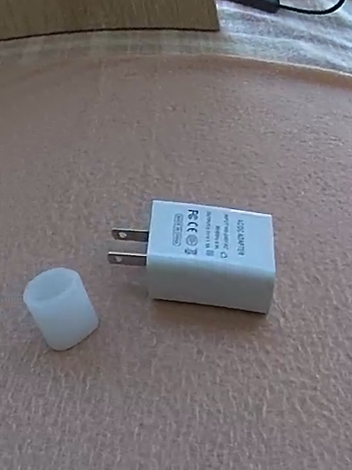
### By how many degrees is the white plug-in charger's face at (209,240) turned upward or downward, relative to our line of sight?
42° upward

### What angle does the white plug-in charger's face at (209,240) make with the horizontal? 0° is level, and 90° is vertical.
1°

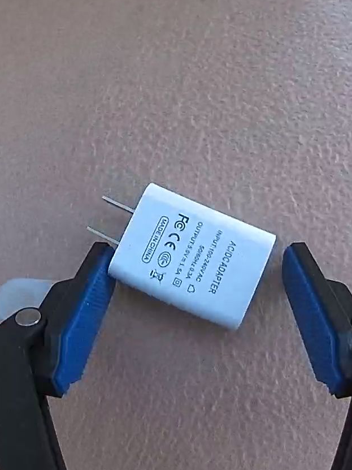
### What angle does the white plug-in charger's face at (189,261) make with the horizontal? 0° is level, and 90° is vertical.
3°

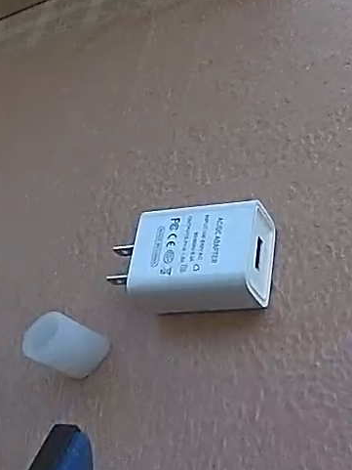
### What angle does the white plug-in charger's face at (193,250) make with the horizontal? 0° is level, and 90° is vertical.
1°

